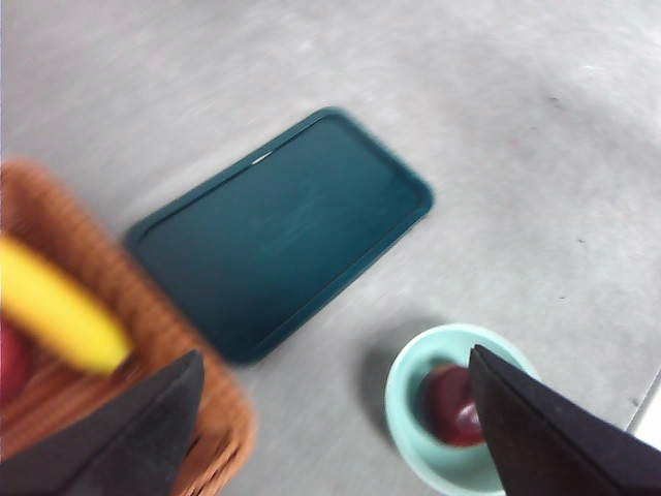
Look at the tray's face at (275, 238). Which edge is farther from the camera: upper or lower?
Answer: Upper
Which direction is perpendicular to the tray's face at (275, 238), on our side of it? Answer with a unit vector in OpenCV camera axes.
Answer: x=0.14, y=-0.45, z=-0.88
